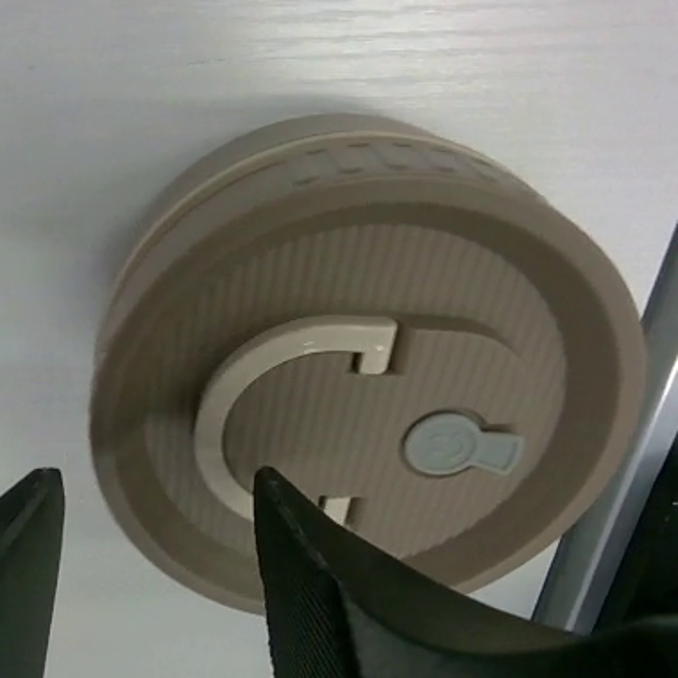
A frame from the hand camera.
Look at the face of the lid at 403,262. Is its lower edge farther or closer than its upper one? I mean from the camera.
Farther.
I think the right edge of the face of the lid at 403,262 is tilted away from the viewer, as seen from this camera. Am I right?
Yep.
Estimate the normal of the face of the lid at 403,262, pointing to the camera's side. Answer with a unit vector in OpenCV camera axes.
x=0.19, y=0.44, z=-0.87
